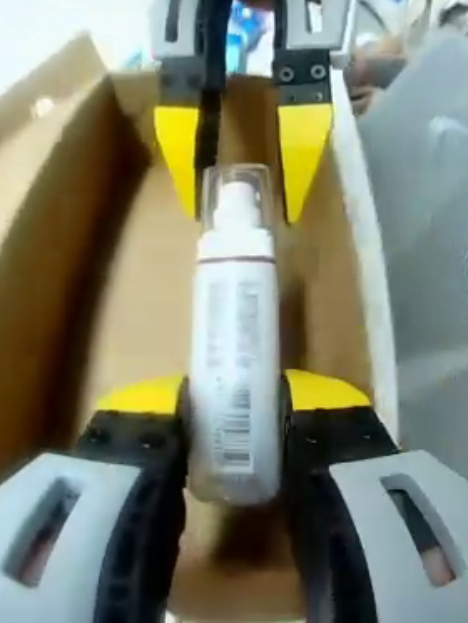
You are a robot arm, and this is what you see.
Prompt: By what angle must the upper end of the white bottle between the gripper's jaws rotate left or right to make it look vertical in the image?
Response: turn it left by 1°

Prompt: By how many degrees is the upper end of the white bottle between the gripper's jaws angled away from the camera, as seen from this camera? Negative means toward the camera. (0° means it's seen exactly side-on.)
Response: 14

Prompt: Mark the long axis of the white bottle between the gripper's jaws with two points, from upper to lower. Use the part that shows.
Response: [237, 165] and [230, 505]

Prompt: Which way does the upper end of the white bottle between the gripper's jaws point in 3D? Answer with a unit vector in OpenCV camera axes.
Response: (0.02, -0.97, 0.26)

